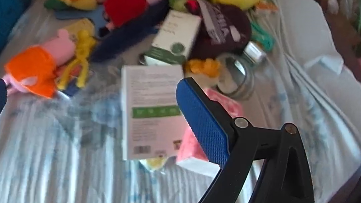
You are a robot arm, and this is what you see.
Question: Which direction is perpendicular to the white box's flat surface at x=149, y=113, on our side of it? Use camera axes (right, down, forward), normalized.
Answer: [0.30, -0.33, -0.89]

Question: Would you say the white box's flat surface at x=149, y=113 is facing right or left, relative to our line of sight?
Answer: right

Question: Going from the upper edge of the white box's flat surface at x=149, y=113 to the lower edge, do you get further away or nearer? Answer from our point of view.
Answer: nearer

